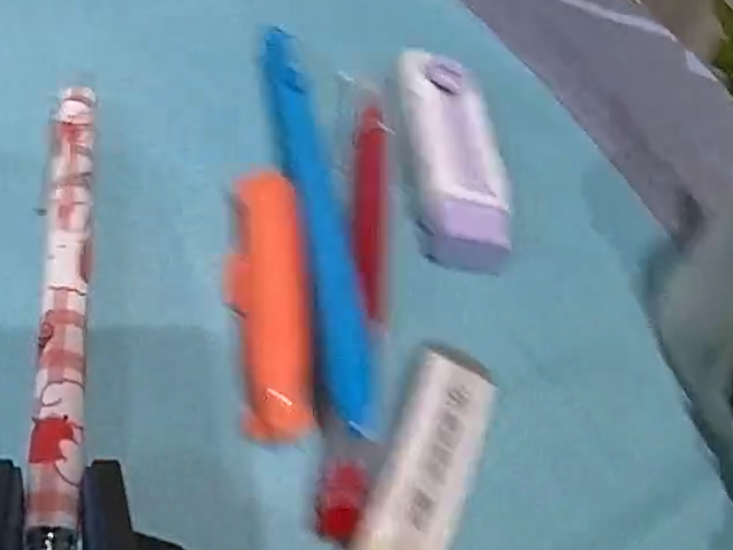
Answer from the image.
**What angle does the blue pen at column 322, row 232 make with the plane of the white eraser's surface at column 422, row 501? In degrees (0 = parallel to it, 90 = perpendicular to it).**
7 deg

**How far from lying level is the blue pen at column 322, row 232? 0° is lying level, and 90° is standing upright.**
4 deg

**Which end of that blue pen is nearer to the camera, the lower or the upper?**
Lower

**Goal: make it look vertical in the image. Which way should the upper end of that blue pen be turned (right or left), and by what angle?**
Turn it right by 13 deg

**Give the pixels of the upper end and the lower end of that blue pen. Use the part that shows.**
column 266, row 29 and column 362, row 439

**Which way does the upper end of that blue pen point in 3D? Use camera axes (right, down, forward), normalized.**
[-0.20, -0.75, 0.63]

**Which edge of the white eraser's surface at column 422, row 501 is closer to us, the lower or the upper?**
Lower

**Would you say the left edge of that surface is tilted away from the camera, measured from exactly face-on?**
No

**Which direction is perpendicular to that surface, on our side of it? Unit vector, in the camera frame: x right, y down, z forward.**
[0.36, -0.56, -0.75]

